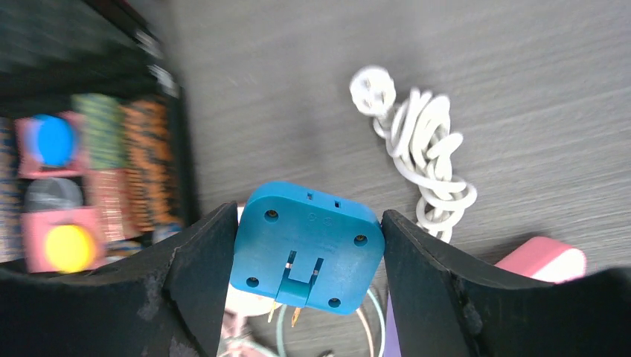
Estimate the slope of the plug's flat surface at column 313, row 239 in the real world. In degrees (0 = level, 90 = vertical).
20°

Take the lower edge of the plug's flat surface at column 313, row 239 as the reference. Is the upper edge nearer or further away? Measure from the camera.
Nearer

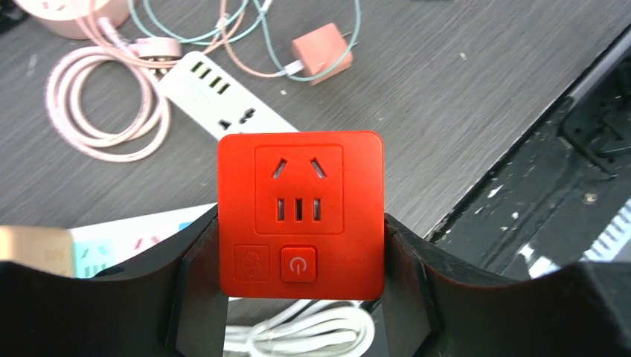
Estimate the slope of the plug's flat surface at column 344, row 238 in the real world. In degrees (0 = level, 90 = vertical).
10°

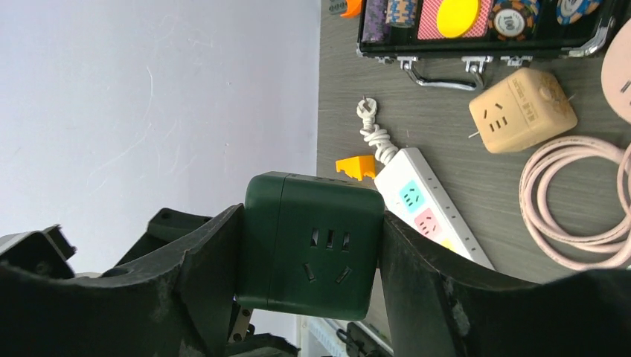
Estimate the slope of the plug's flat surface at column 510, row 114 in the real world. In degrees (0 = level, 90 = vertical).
1°

